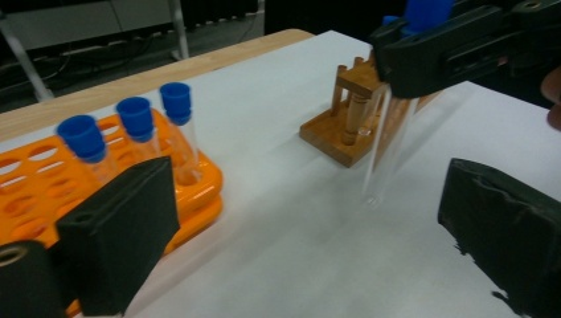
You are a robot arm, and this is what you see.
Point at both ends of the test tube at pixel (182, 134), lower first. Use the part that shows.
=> (190, 184) and (174, 82)
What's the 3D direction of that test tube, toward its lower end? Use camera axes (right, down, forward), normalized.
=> (-0.11, 0.72, 0.69)
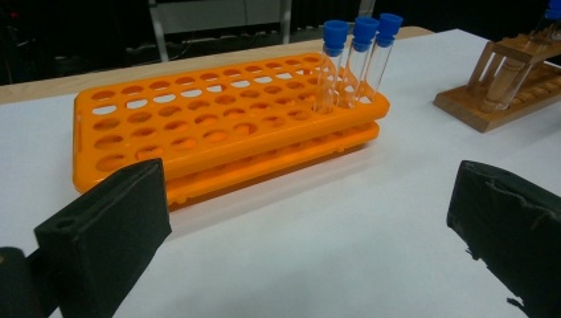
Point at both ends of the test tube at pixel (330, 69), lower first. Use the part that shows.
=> (323, 113) and (337, 20)
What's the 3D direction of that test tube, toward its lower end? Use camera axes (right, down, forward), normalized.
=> (-0.01, 0.68, 0.74)
